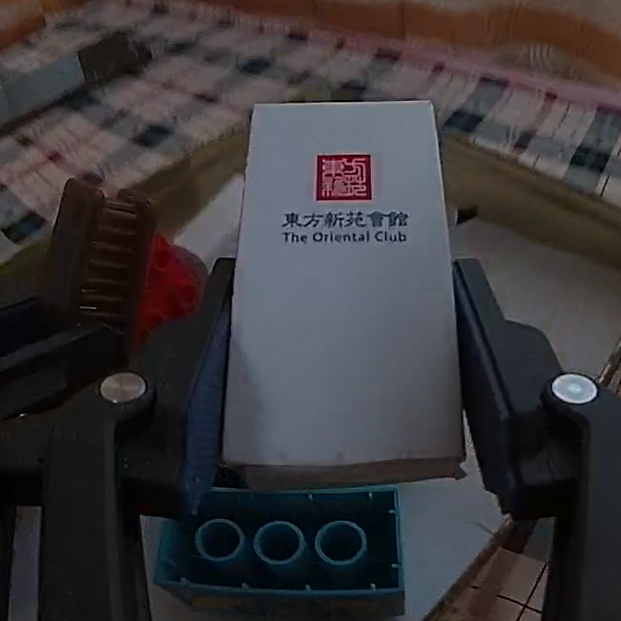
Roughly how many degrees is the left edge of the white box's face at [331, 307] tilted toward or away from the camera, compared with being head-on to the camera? away from the camera by 4 deg
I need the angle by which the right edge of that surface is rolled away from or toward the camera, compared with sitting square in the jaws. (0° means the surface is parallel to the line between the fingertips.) toward the camera by 3 deg
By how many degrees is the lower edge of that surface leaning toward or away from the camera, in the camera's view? toward the camera by 19 deg
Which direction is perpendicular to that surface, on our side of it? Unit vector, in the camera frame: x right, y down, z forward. (-0.09, -0.32, -0.94)
